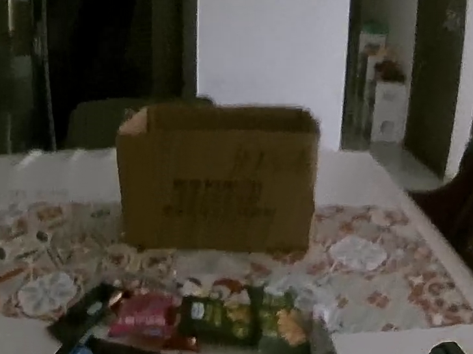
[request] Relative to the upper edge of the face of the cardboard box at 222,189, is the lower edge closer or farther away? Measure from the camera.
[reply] Farther away
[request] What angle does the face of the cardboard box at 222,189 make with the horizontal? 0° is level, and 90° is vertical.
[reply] 89°
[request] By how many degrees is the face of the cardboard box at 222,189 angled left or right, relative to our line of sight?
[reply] Left by 6°
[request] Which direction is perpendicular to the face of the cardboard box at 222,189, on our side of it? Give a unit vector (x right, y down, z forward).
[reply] x=-0.07, y=0.38, z=-0.92
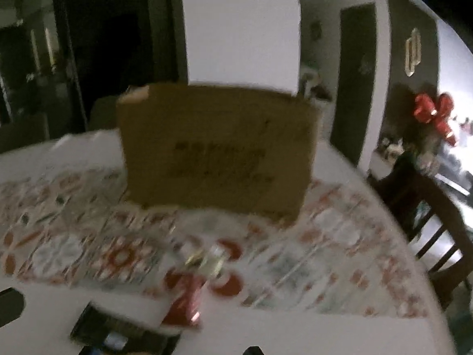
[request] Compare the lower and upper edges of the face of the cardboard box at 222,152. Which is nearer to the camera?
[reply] The upper edge
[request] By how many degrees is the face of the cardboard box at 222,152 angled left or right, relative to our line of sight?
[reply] Left by 3°
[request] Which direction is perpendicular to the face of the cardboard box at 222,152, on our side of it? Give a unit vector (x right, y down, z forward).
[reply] x=-0.01, y=0.47, z=-0.88
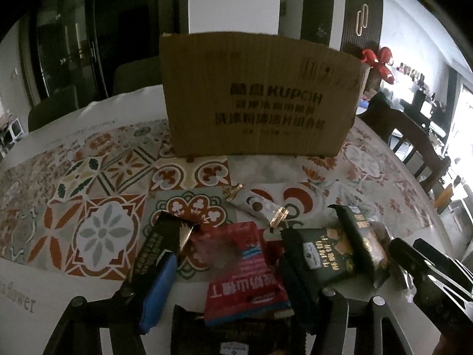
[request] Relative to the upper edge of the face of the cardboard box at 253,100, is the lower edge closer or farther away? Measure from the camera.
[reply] Farther away
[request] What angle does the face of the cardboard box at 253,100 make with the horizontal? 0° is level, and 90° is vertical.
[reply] 88°
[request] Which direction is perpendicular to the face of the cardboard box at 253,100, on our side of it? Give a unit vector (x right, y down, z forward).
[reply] x=0.10, y=0.71, z=-0.70
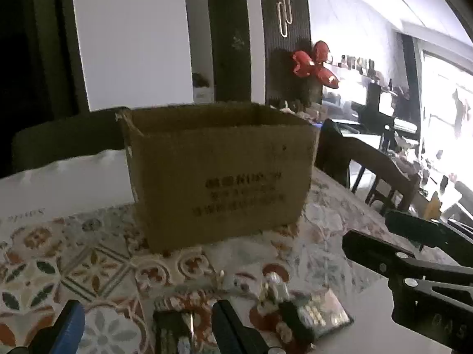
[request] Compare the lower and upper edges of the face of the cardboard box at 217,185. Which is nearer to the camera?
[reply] The upper edge
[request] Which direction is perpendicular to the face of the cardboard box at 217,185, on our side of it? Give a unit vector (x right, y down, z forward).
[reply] x=0.45, y=0.44, z=-0.77
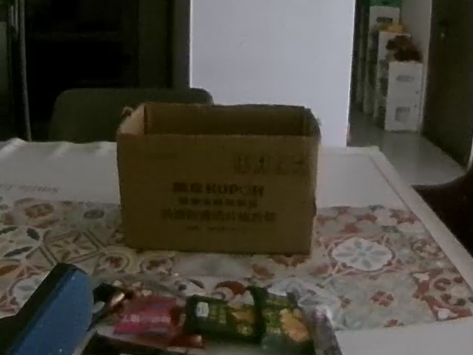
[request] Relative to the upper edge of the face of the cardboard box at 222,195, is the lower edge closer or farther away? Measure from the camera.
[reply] Farther away
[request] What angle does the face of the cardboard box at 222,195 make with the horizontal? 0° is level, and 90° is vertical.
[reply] 88°
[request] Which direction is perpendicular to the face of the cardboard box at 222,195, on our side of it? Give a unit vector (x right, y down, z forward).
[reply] x=-0.05, y=0.40, z=-0.92
